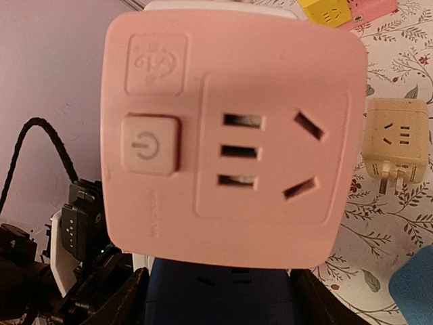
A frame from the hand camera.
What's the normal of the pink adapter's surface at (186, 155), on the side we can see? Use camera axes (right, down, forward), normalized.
[-0.02, 0.25, -0.97]
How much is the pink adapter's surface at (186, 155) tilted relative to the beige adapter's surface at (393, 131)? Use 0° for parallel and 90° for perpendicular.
56 degrees
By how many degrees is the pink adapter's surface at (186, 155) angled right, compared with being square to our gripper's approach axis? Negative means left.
-1
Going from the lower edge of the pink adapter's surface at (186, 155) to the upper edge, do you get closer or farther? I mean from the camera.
closer
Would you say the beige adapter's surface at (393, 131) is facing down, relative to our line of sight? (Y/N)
N
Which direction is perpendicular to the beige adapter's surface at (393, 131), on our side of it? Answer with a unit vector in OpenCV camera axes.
[-0.67, -0.36, -0.65]
